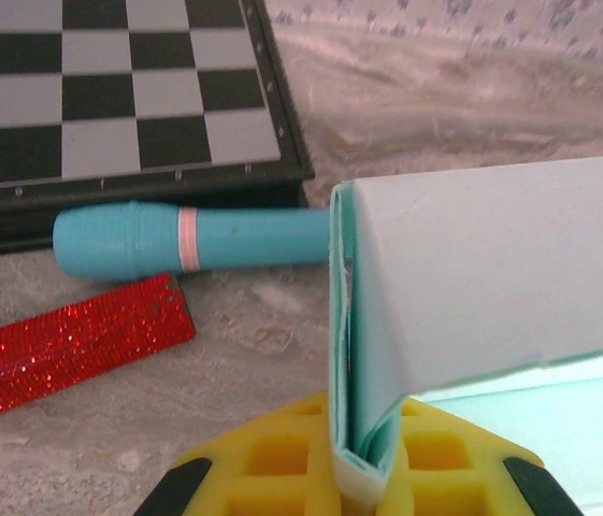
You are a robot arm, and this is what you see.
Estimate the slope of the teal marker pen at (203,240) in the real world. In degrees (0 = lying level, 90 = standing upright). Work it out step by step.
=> Ends: right (329,237); left (53,243)
Axis, left to right (right, down, forward): (0.97, -0.04, 0.23)
Up: (0.09, -0.45, -0.89)
Result: 6 degrees
